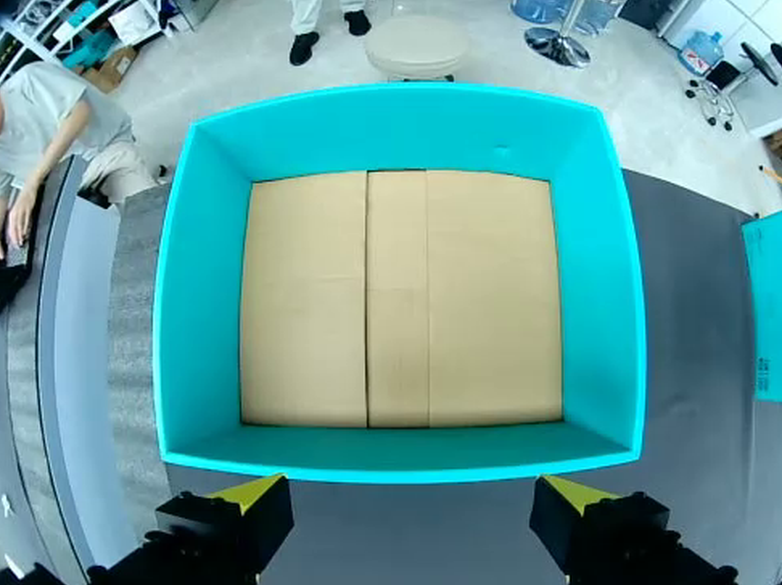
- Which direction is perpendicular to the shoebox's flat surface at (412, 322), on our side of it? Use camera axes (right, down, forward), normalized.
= [-0.06, -0.18, -0.98]
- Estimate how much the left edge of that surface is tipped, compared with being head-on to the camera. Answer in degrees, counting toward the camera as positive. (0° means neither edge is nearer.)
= 0
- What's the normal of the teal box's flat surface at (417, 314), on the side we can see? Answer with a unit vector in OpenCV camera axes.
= [-0.06, -0.18, -0.98]
